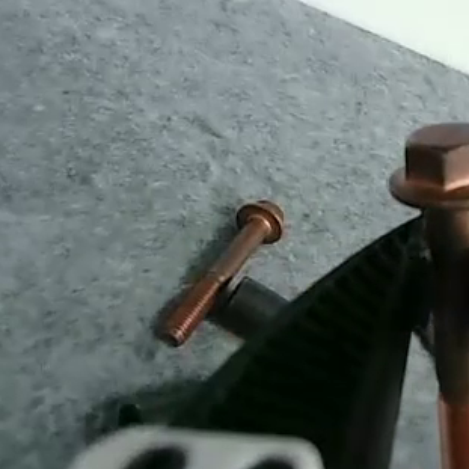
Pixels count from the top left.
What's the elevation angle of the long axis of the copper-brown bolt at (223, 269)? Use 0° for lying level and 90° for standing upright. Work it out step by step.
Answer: Ends: lower (167, 341); upper (274, 203)
Axis, upper to lower (right, down, forward): x=-0.44, y=0.58, z=-0.68
Up: x=0.41, y=-0.61, z=-0.68
Result: 4 degrees
